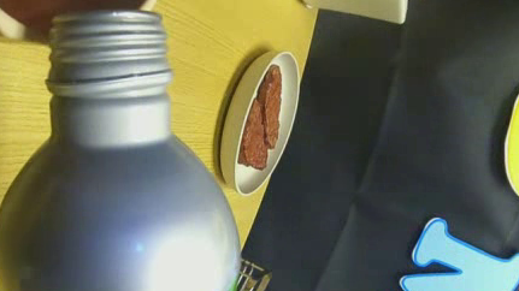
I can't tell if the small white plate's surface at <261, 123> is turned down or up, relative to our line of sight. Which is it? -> down
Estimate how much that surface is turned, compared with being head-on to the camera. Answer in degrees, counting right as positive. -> 71
